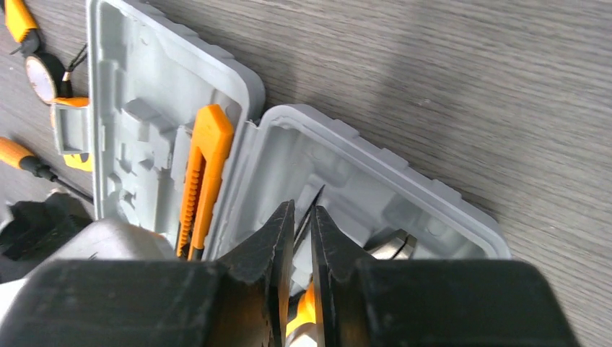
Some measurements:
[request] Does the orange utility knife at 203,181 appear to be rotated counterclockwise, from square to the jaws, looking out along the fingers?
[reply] No.
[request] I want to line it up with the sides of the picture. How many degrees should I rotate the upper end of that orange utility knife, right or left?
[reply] Turn it left by 12 degrees.
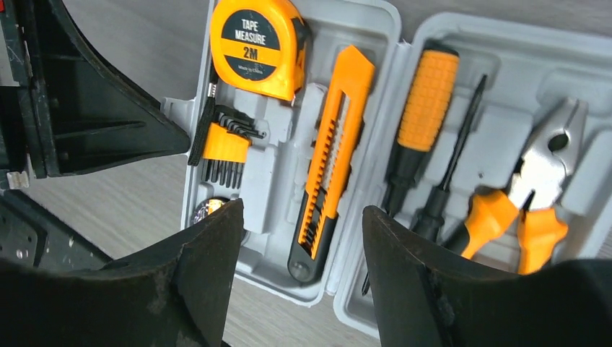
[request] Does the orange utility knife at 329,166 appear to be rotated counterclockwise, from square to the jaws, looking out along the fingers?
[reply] No.
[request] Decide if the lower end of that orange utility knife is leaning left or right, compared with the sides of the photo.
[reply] Left.
